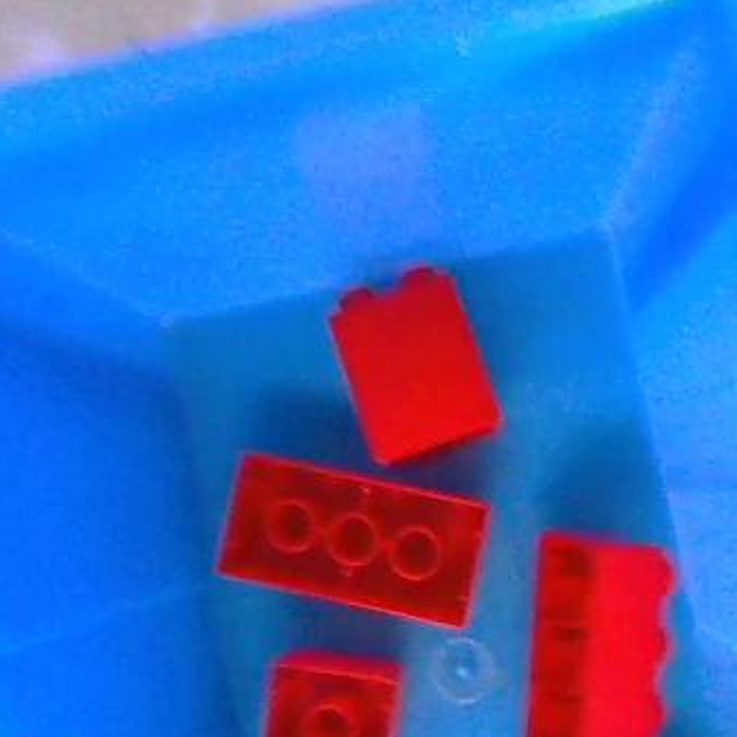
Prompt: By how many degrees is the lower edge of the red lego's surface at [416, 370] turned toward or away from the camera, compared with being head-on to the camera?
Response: toward by 8 degrees

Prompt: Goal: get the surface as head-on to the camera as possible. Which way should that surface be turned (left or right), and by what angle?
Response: 0 degrees

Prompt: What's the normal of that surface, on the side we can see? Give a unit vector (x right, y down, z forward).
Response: x=-0.06, y=-0.13, z=-0.99

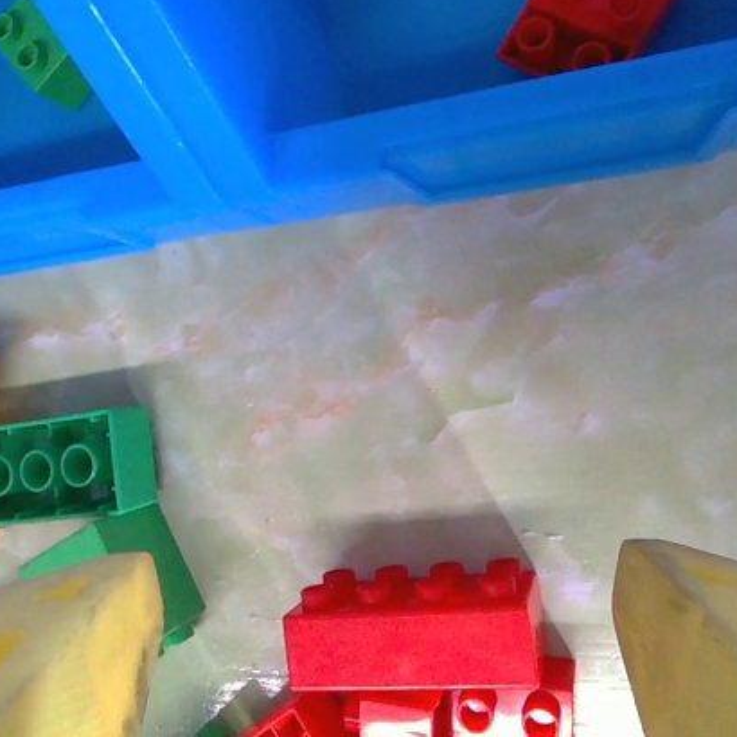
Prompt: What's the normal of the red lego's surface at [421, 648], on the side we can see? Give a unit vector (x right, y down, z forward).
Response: x=-0.26, y=0.05, z=-0.96

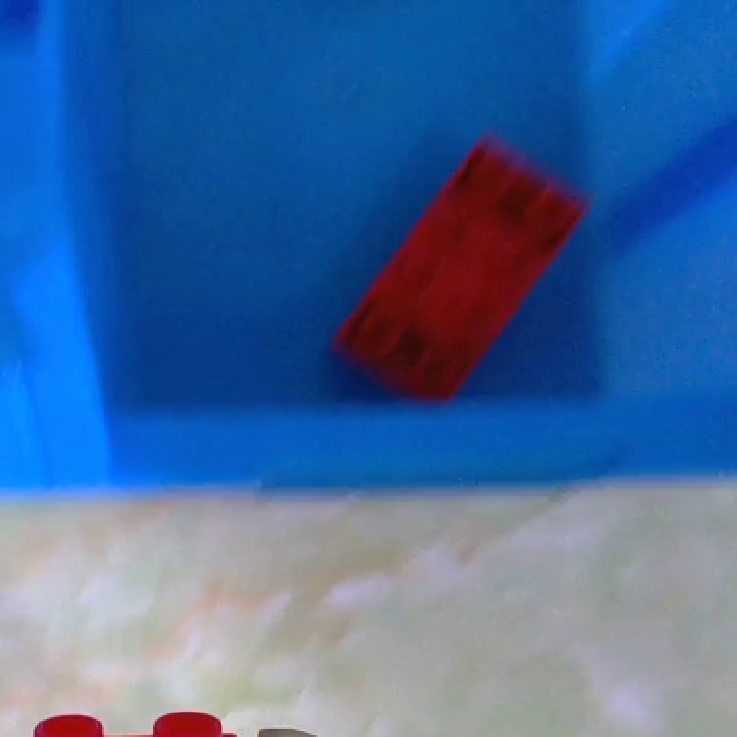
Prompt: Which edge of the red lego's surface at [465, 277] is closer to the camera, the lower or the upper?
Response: lower

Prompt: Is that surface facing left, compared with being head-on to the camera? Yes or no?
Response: no

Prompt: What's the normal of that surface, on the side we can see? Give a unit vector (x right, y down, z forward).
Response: x=0.21, y=-0.21, z=-0.95

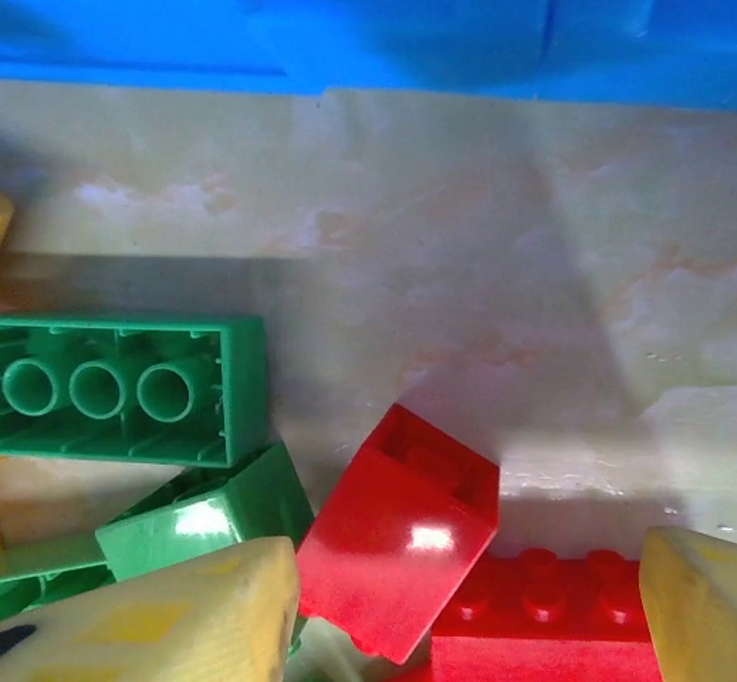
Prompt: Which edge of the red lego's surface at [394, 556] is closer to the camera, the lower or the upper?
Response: upper

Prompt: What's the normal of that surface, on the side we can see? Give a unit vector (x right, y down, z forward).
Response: x=-0.24, y=0.12, z=-0.96

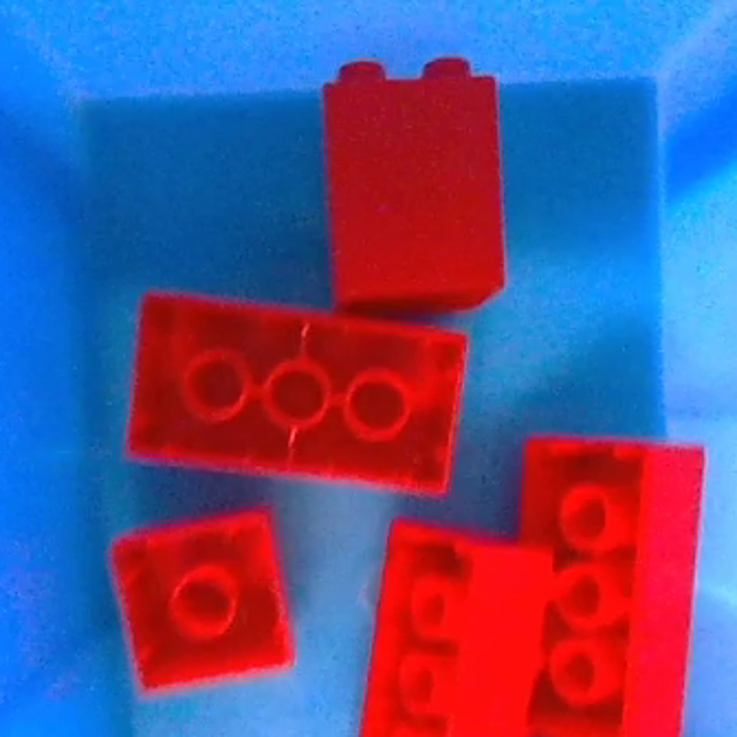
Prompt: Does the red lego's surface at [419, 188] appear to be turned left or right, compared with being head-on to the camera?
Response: right

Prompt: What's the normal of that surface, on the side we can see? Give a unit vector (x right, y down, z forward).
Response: x=0.08, y=-0.06, z=-1.00

